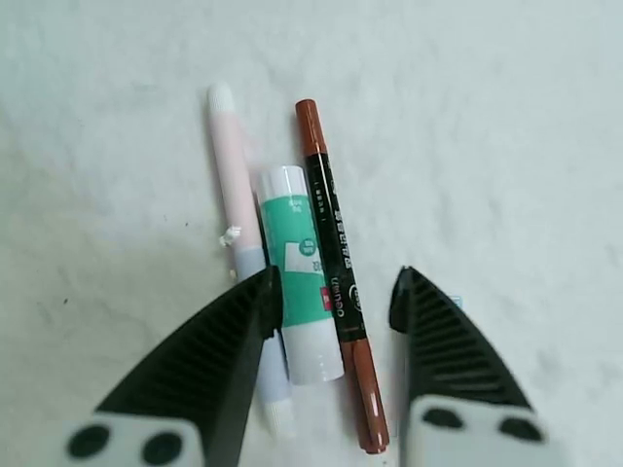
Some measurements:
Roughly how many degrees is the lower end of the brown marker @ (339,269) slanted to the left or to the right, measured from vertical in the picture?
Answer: 12° to the right
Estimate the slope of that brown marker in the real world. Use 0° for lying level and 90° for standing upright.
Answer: 1°
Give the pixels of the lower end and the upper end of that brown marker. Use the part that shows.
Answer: (378,453) and (303,99)
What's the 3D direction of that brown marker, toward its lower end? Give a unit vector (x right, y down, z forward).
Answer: [0.19, 0.97, -0.18]
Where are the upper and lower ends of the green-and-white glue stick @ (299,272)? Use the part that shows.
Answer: (279,166) and (319,382)
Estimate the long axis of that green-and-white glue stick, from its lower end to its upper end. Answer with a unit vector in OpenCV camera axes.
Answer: [-0.19, -0.97, 0.14]
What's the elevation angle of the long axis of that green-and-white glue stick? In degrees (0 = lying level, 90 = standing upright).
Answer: 3°
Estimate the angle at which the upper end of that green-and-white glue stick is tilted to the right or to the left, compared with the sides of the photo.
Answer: 11° to the left
